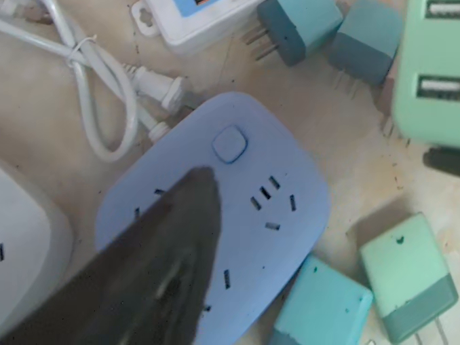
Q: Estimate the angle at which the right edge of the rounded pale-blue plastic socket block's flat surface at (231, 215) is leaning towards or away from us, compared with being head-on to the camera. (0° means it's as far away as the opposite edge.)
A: 8° towards us.
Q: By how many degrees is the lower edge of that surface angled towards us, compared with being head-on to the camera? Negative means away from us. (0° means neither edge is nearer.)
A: 5
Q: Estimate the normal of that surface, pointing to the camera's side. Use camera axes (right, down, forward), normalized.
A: [-0.14, -0.15, -0.98]
